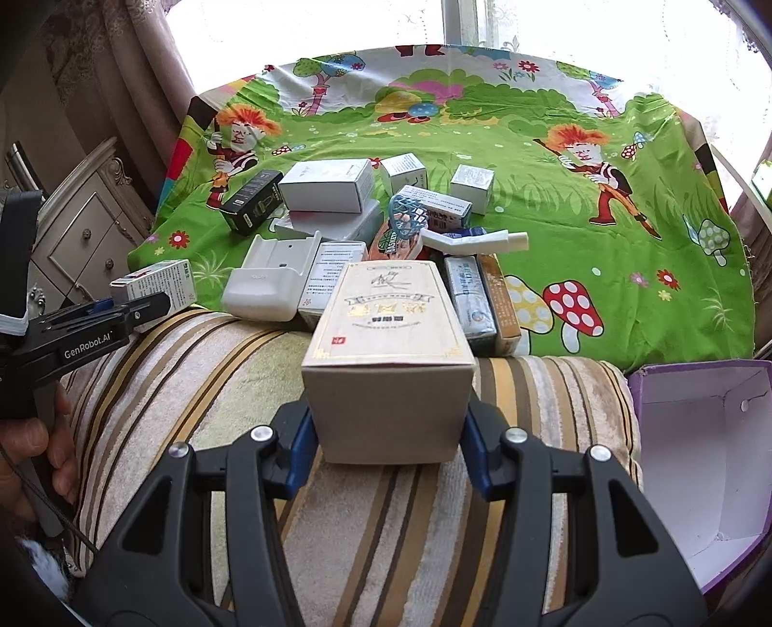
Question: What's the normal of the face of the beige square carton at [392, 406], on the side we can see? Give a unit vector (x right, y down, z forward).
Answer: [0.01, 0.46, -0.89]

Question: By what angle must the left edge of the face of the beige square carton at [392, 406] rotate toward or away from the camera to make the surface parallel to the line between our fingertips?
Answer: turn it 1° away from the camera

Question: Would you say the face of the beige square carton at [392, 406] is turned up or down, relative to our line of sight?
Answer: down

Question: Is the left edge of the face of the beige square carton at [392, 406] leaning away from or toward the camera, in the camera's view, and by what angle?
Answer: 3° toward

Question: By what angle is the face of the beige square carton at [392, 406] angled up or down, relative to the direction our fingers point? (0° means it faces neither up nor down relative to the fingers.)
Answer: 10° down

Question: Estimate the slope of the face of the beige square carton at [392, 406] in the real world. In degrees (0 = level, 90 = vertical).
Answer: 60°

